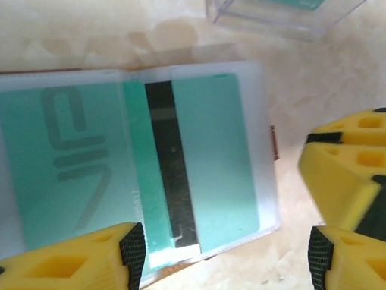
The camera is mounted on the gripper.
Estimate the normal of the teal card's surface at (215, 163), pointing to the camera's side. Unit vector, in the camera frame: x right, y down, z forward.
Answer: [0.53, 0.03, -0.85]
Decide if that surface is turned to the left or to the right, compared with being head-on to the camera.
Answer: right
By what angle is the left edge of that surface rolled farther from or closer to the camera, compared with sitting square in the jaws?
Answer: closer by 38 degrees
